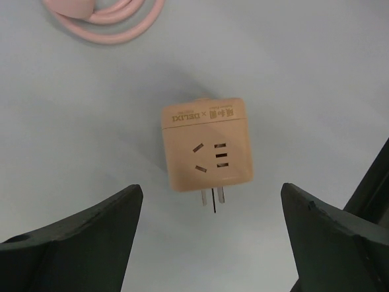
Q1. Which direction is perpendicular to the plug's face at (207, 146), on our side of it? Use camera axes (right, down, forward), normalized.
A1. (-0.02, 0.01, -1.00)

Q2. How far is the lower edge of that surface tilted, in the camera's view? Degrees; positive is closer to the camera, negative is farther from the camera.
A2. -1

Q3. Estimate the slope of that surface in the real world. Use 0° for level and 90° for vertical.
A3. 3°

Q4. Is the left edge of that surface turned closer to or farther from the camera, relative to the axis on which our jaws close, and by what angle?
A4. 3° closer

